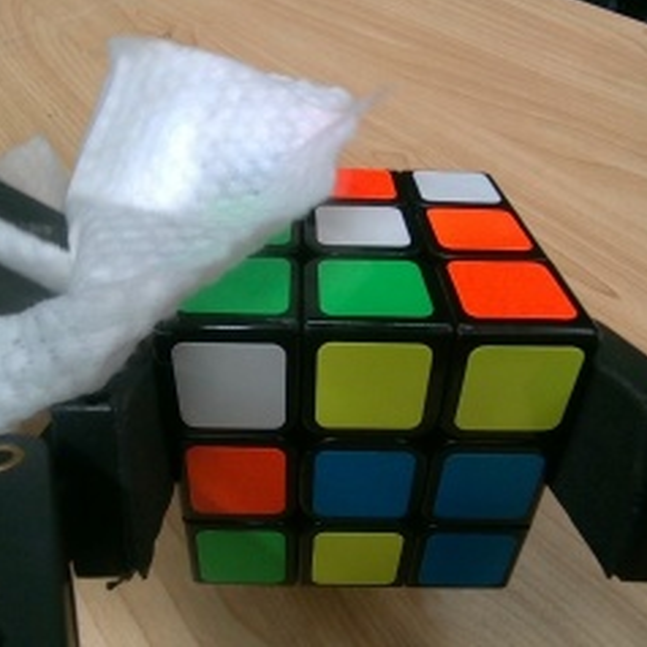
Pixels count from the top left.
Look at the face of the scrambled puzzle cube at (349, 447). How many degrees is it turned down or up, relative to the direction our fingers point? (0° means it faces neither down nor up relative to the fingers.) 13 degrees down
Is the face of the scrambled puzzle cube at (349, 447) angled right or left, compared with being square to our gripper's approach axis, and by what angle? 1 degree left
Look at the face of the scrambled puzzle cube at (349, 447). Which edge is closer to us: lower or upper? upper
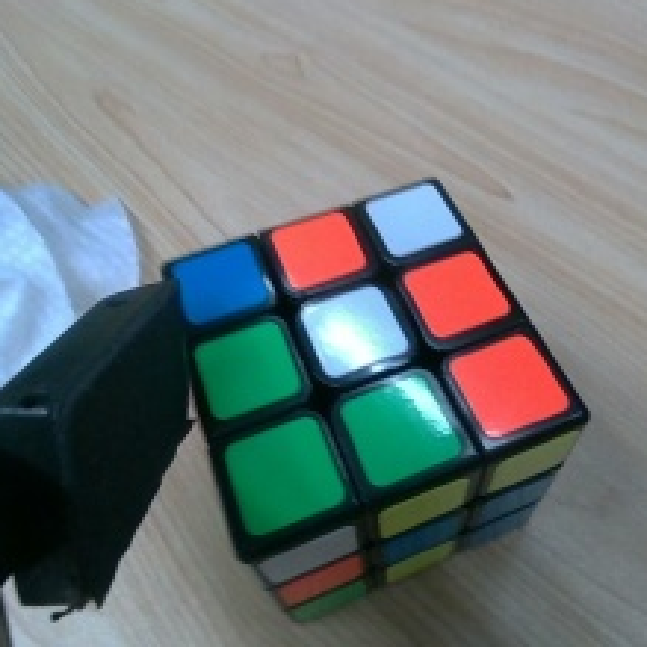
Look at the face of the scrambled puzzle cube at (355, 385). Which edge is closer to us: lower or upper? lower
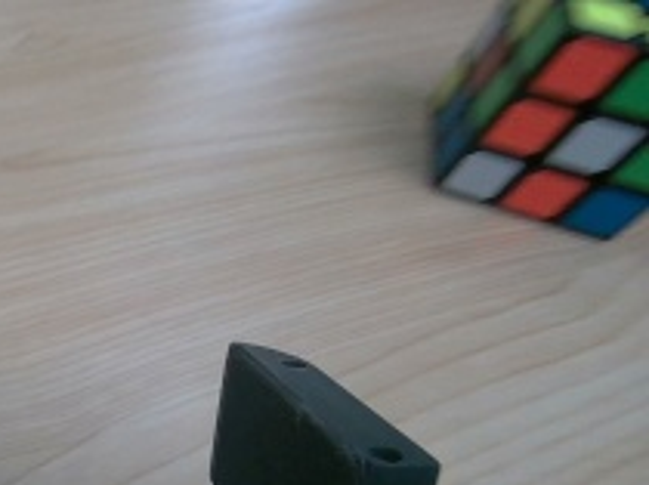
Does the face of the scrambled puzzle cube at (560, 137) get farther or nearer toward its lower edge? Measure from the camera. farther
